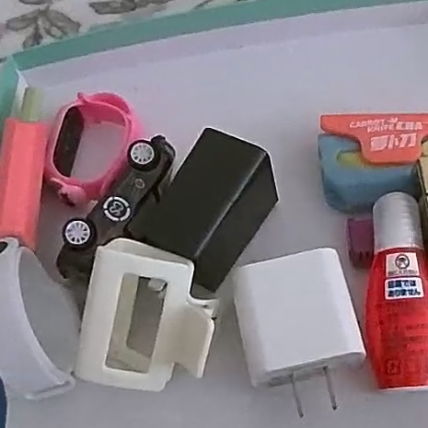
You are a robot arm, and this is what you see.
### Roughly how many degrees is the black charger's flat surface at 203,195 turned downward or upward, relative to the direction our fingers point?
Upward by 41°.

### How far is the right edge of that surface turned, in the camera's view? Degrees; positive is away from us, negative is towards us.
-13

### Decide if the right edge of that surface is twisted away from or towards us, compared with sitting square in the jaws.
Towards us.

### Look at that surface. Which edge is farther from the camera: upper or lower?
The upper edge.

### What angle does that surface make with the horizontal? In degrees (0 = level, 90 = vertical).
7°.

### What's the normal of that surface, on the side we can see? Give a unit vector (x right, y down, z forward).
x=-0.19, y=-0.41, z=-0.89

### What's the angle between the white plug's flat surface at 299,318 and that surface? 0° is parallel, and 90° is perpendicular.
6°.

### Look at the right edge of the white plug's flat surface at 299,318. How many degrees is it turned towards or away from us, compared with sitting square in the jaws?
Towards us by 5°.

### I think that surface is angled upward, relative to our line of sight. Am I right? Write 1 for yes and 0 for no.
1

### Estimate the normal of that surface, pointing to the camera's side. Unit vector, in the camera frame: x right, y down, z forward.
x=-0.11, y=-0.49, z=-0.86

